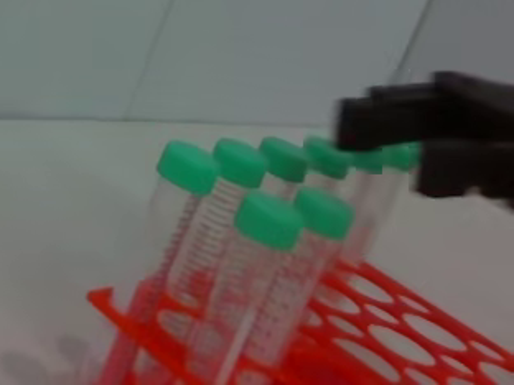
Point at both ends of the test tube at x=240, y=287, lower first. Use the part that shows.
x=200, y=379 and x=278, y=198
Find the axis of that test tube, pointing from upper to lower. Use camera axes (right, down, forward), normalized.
[-0.38, 0.85, 0.36]
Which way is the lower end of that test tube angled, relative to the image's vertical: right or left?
Left.
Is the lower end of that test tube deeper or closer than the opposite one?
Deeper.
